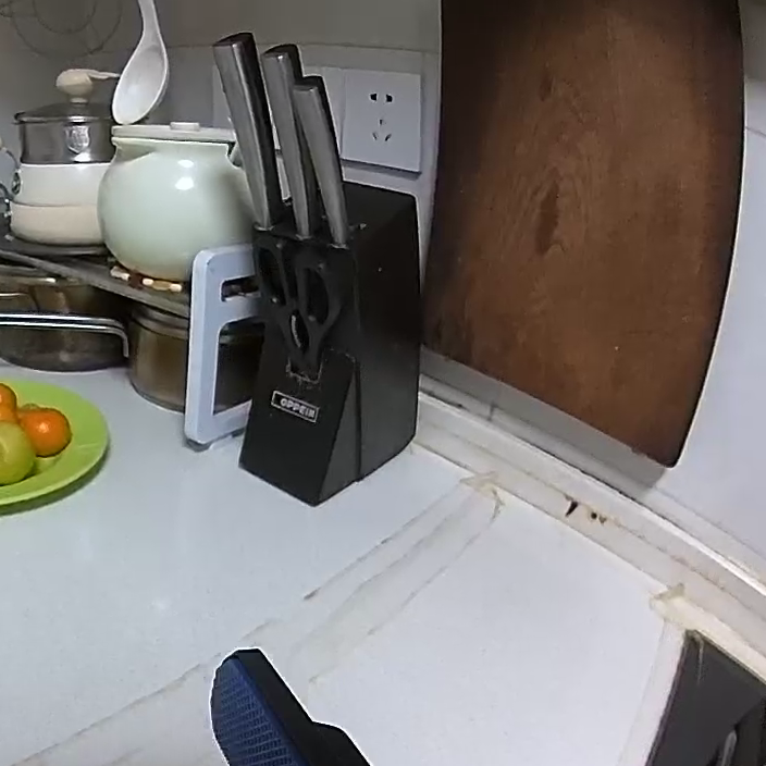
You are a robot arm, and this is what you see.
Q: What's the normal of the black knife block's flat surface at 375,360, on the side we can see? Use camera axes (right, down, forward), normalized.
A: x=0.85, y=0.33, z=-0.40
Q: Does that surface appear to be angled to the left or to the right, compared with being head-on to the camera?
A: Right
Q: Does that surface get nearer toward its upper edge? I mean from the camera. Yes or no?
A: Yes
